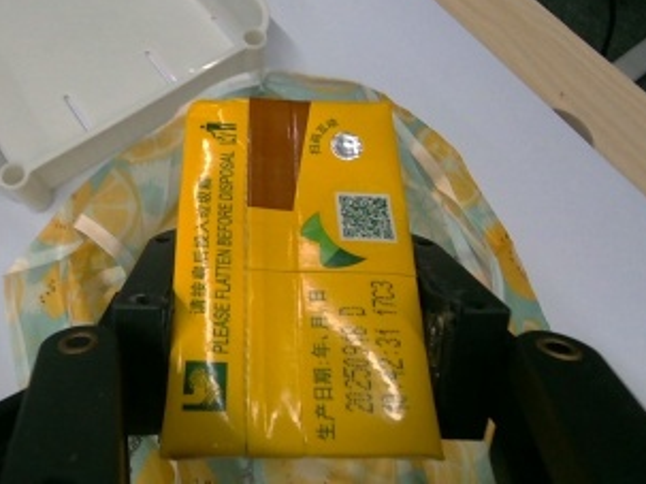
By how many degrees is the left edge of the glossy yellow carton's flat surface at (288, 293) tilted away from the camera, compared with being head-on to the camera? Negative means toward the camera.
-6
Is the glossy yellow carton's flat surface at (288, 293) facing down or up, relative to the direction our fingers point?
up
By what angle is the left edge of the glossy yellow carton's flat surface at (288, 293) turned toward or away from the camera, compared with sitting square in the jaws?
away by 1 deg
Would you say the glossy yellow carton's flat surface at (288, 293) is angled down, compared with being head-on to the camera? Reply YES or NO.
NO
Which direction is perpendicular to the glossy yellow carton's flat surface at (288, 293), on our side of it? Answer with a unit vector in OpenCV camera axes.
[0.16, -0.37, -0.91]
